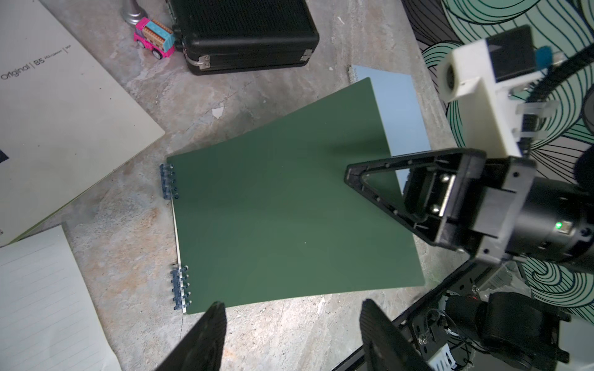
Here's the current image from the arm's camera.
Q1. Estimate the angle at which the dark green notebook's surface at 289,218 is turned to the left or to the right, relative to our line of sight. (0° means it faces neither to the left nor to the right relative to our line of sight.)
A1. Left by 23 deg.

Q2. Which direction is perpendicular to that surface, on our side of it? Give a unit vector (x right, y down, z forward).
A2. (-0.36, -0.11, -0.93)

